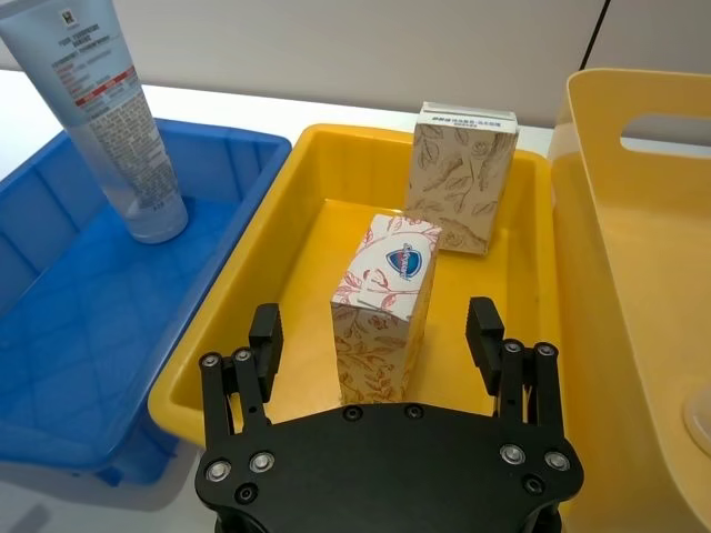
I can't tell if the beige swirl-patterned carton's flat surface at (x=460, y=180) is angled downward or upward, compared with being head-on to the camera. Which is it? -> Down
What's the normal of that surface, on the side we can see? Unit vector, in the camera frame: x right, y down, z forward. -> x=-0.20, y=0.66, z=-0.72
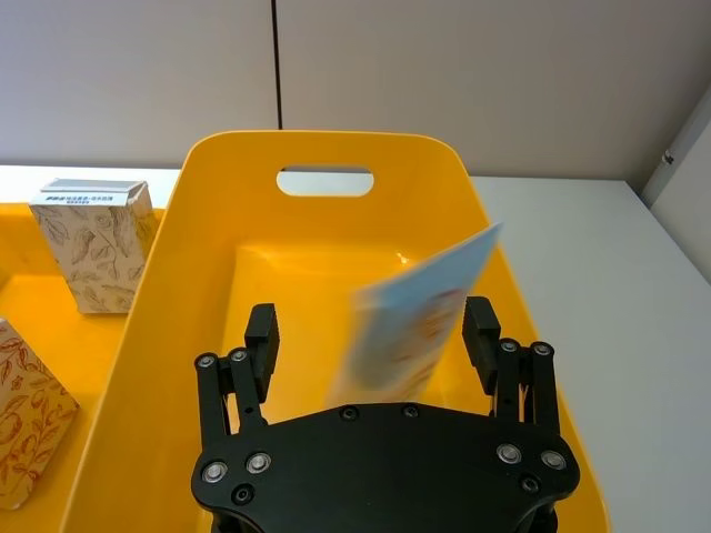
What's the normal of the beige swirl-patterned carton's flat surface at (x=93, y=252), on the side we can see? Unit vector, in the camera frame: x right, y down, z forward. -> x=0.08, y=0.64, z=-0.76
